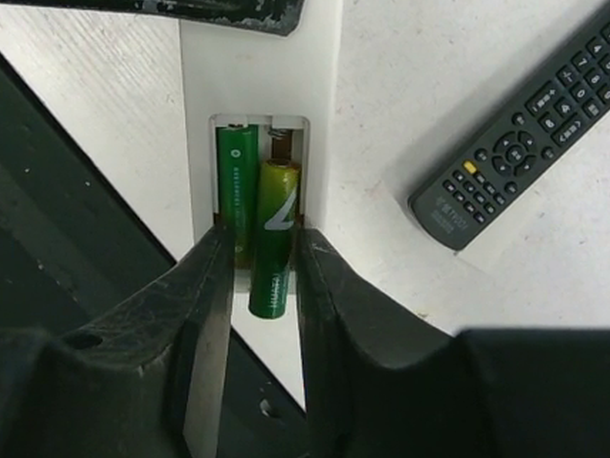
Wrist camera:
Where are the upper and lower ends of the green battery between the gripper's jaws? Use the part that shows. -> [281, 159] and [266, 318]
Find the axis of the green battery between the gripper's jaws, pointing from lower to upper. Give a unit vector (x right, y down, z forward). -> (0.10, -0.88, -0.45)
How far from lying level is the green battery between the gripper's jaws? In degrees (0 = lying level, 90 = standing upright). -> 1 degree
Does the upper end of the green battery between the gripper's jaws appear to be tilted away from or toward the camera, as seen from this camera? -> Toward
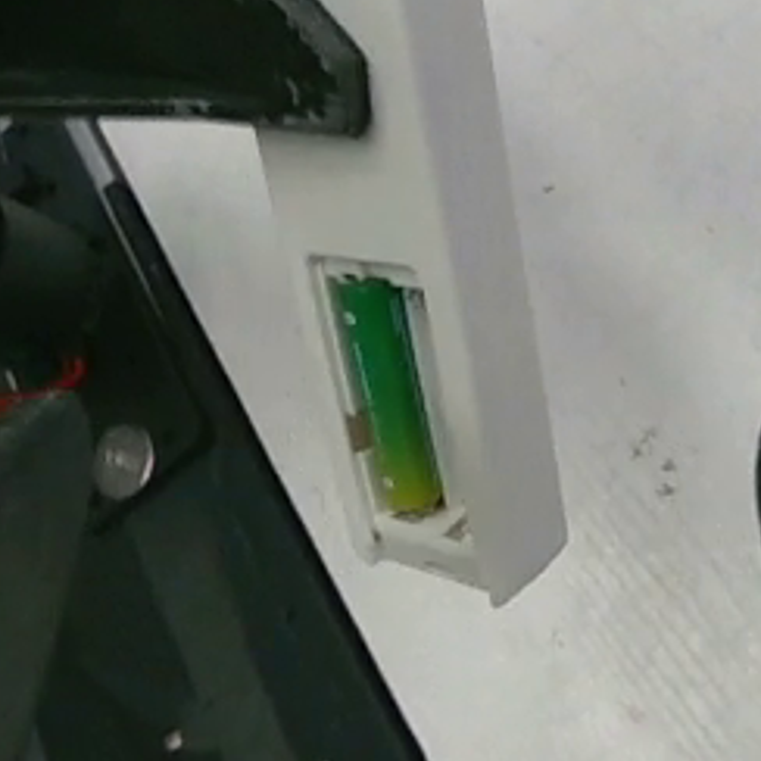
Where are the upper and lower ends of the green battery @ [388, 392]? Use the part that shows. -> [362, 272] and [414, 514]
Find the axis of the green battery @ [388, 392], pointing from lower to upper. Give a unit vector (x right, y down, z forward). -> (-0.19, -0.88, -0.43)
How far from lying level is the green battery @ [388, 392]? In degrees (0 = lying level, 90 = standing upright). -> 40 degrees
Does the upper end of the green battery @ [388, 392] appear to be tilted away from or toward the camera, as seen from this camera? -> Toward
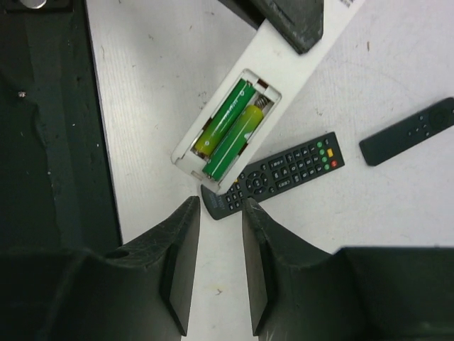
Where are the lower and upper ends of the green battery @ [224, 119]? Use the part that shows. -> [199, 154] and [250, 83]
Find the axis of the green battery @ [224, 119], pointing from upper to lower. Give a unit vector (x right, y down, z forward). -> (-0.59, 0.80, 0.10)
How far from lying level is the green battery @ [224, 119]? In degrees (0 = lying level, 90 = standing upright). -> 8 degrees
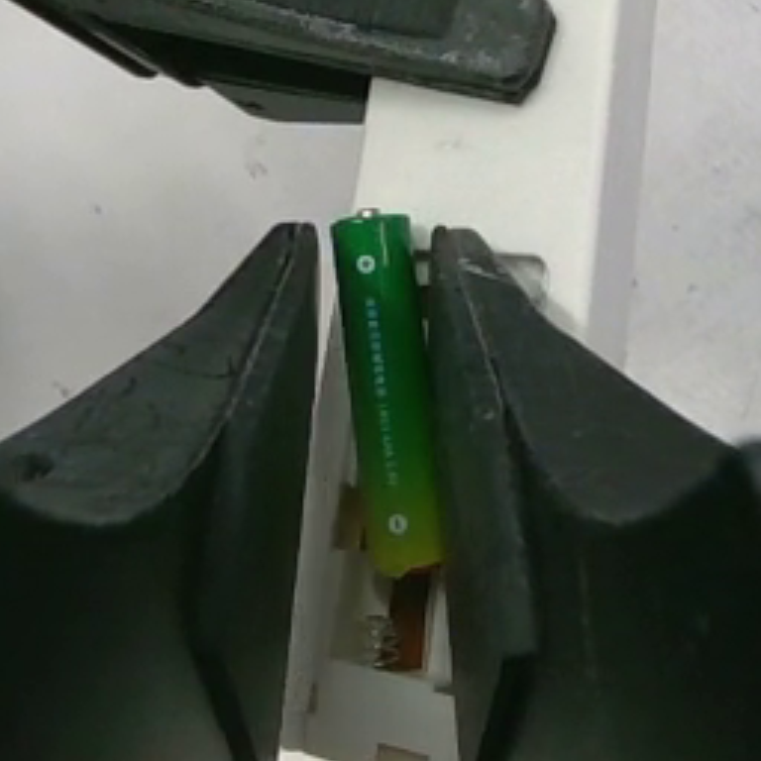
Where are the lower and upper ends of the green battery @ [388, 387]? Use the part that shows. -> [409, 574] and [368, 211]
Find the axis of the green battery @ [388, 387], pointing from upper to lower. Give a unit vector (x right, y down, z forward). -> (0.12, 0.99, 0.10)
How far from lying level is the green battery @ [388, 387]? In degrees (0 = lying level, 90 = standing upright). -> 27 degrees
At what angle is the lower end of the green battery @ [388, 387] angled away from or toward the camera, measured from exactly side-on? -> 6 degrees away
